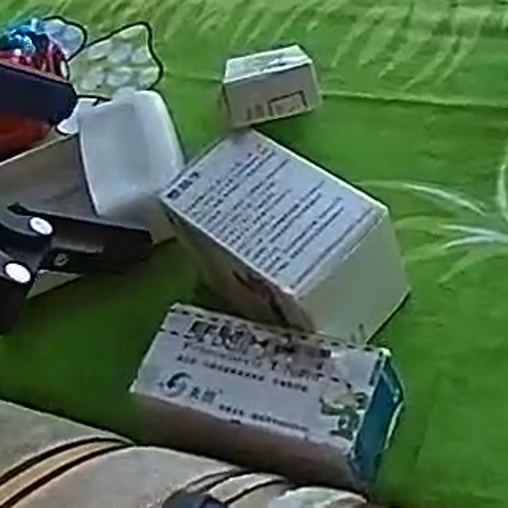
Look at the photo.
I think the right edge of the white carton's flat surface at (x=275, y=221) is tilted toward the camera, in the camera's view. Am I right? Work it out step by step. Normal (right, down, forward): x=-0.29, y=-0.61, z=-0.74
Result: Yep
